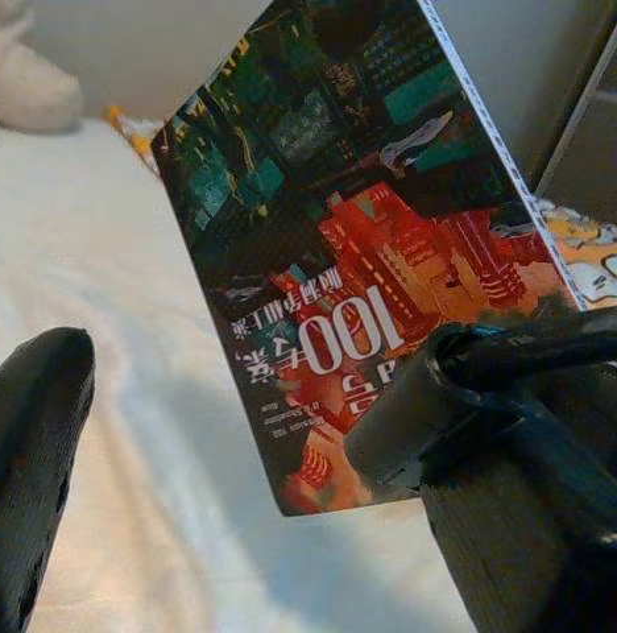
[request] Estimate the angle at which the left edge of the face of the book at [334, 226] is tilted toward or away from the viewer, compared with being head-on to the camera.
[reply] 36° away from the viewer
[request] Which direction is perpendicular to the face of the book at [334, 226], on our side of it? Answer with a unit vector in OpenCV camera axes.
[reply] x=-0.63, y=0.11, z=-0.77
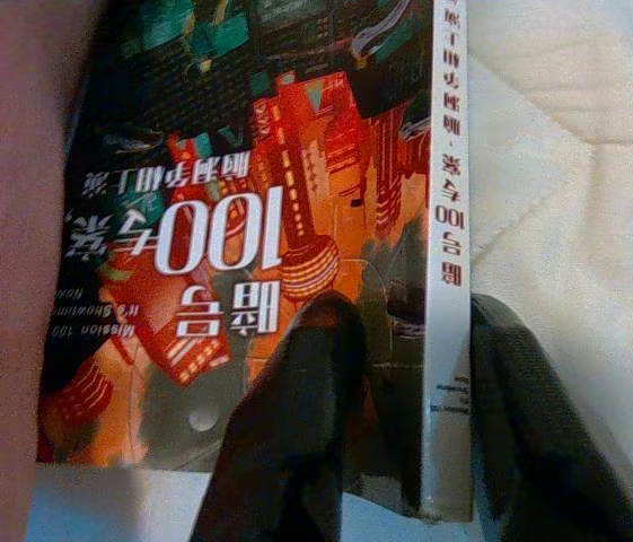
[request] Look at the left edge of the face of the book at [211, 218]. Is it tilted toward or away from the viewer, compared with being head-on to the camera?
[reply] away from the viewer
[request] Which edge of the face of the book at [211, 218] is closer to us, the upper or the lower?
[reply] the lower edge
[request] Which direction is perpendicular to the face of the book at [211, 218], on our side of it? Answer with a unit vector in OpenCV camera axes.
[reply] x=-0.32, y=-0.27, z=-0.91
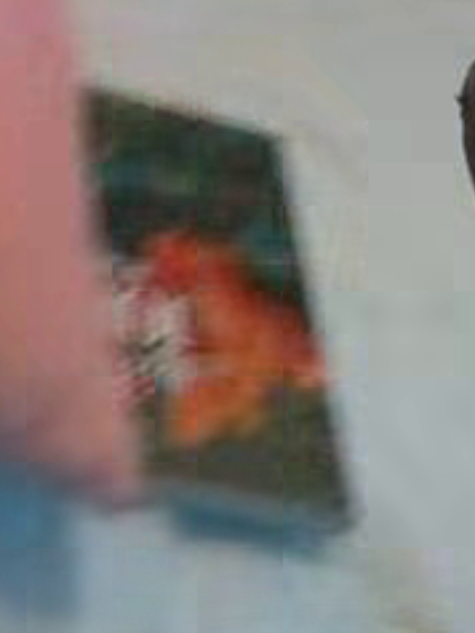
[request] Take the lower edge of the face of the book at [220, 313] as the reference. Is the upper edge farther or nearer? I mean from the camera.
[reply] farther
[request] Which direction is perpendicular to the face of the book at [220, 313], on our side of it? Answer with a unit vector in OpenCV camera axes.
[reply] x=0.37, y=-0.66, z=-0.65
